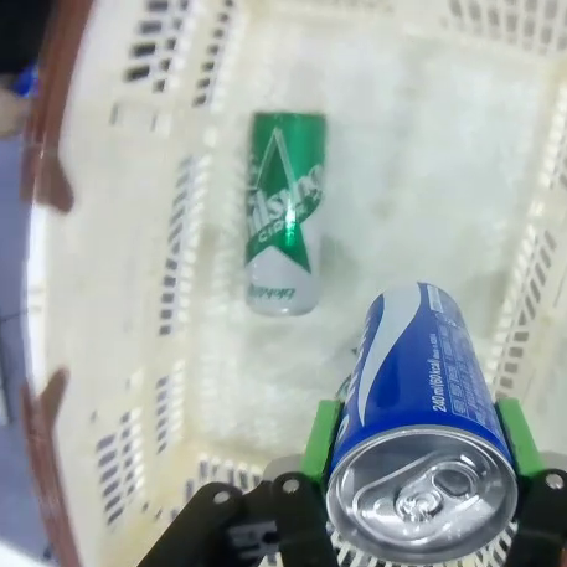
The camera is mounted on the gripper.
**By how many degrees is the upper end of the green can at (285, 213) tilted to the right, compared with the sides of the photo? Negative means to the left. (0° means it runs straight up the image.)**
2

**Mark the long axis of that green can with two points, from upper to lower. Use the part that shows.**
(291, 112) and (282, 314)

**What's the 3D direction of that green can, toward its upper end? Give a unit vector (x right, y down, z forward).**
(0.01, -0.98, -0.20)

